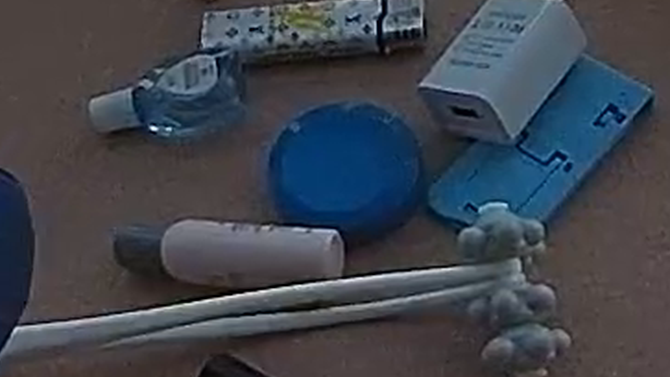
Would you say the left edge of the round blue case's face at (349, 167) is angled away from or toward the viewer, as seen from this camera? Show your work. Normal (right, down, forward): [-0.17, -0.53, -0.83]
Result: away from the viewer
